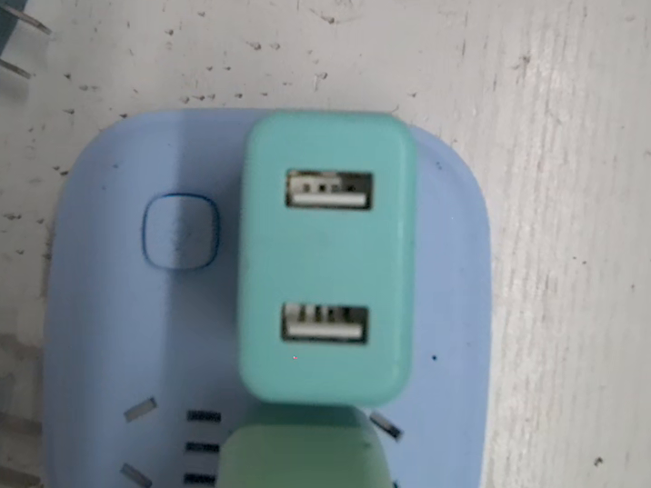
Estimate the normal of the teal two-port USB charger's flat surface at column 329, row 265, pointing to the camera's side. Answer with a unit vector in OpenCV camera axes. (0.02, 0.04, -1.00)
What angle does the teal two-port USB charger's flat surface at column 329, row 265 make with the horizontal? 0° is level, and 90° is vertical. 1 degree
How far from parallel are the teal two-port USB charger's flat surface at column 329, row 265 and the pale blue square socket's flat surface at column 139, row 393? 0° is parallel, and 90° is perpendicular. 3 degrees
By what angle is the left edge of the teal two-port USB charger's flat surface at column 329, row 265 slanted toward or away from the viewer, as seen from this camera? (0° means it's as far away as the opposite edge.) toward by 2 degrees
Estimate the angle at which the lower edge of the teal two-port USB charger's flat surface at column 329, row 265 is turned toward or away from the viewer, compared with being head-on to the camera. away by 4 degrees
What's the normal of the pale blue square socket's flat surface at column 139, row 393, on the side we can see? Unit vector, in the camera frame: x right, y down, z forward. (-0.02, 0.03, -1.00)
